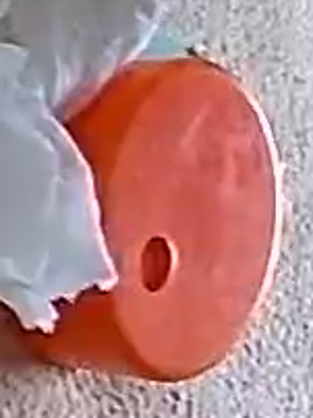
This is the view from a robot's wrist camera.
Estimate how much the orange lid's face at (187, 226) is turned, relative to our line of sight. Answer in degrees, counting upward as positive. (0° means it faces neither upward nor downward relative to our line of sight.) -3
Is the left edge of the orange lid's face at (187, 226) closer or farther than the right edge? closer
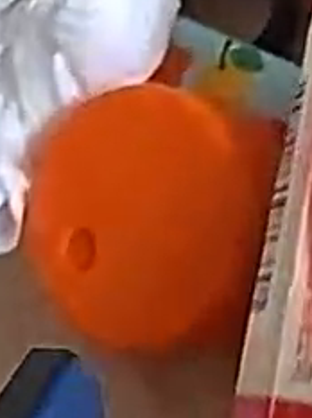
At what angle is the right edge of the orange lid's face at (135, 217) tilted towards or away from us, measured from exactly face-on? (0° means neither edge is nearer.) 34° towards us
